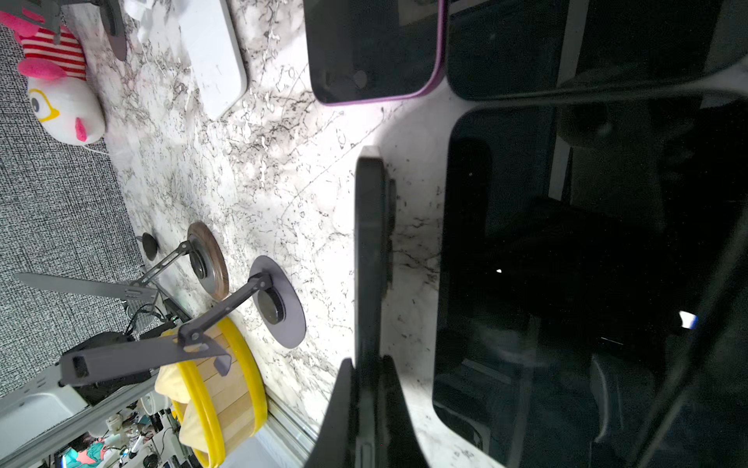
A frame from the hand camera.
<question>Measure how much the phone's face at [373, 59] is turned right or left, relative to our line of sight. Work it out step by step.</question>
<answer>Normal (right, down, forward): x=-0.60, y=0.32, z=-0.73
Result: Left by 37 deg</answer>
